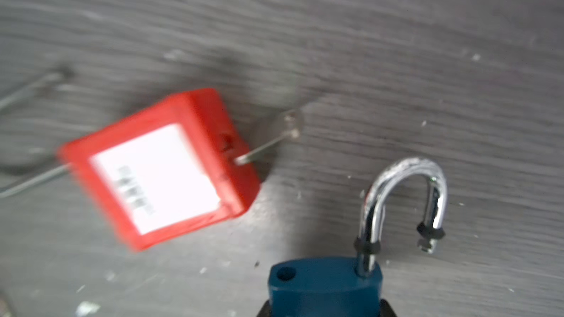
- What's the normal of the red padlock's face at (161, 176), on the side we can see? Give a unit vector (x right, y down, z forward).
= x=-0.18, y=0.32, z=-0.93
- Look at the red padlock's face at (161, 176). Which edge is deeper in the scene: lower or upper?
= the lower edge
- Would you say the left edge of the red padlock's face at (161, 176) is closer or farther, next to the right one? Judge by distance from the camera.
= farther
